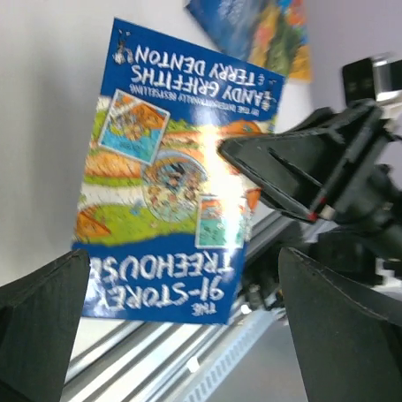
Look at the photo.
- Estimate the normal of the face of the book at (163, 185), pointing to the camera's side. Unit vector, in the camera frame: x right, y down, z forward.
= [0.38, 0.09, -0.92]
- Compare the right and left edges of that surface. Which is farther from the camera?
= the right edge
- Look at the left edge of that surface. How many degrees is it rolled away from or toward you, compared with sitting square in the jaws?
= toward me by 20 degrees
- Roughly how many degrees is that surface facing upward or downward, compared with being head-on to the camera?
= downward by 3 degrees
